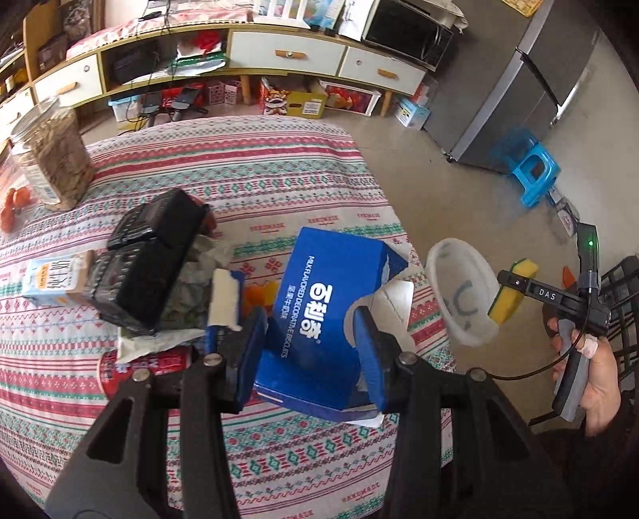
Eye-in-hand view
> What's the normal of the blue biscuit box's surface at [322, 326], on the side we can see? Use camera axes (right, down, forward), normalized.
[-0.18, -0.32, -0.93]
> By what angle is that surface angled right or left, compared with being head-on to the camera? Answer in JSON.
{"direction": "left", "degrees": 10}
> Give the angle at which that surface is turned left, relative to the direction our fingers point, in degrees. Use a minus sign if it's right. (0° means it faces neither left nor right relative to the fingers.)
17
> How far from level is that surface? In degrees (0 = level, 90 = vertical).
29 degrees
